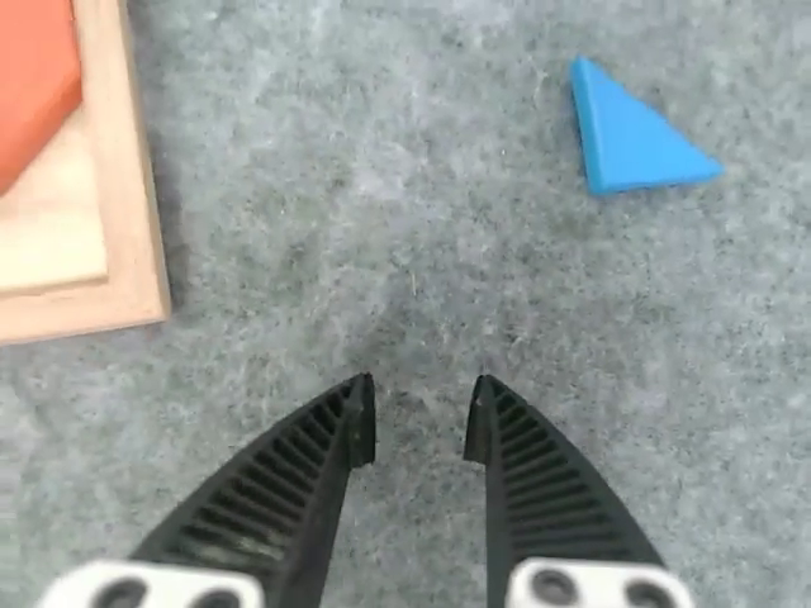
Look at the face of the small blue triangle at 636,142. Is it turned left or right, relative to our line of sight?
Right

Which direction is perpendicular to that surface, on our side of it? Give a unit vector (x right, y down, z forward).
x=0.11, y=-0.05, z=-0.99

